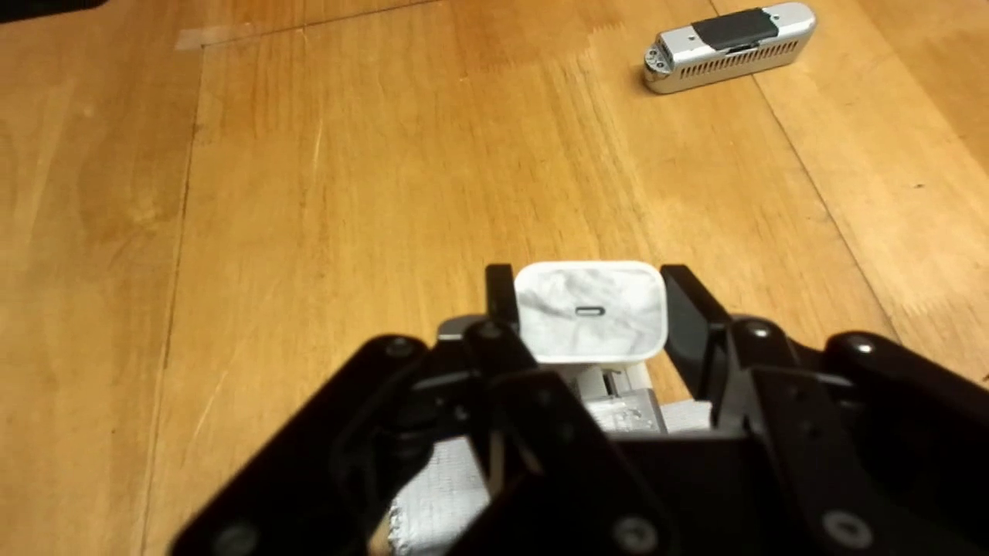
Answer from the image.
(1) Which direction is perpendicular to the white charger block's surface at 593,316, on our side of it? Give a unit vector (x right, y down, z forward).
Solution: x=-0.06, y=-0.27, z=-0.96
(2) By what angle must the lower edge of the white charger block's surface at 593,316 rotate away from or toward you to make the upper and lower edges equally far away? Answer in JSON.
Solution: {"turn": "away", "degrees": 12}
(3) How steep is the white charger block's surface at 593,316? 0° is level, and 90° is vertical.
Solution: 13°
